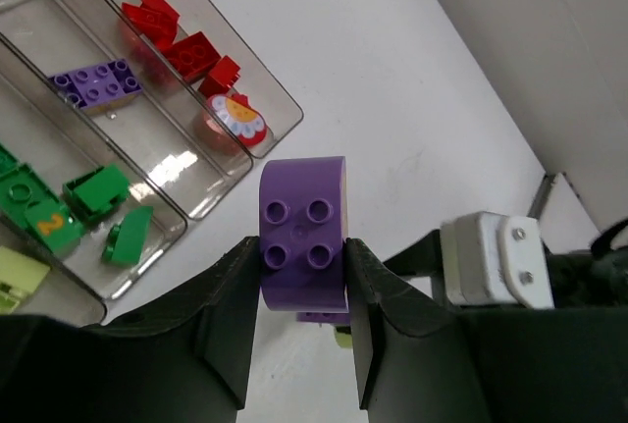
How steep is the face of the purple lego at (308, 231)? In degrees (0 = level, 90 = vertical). 42 degrees
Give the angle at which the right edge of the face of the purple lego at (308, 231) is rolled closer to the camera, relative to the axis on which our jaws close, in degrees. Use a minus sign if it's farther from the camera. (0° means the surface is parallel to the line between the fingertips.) 8
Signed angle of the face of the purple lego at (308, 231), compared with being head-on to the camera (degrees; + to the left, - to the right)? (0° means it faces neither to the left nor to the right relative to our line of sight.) 9
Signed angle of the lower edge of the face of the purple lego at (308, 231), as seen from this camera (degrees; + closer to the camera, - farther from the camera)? 1
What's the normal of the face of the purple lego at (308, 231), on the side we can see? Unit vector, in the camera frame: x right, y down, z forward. (-0.14, -0.07, -0.99)
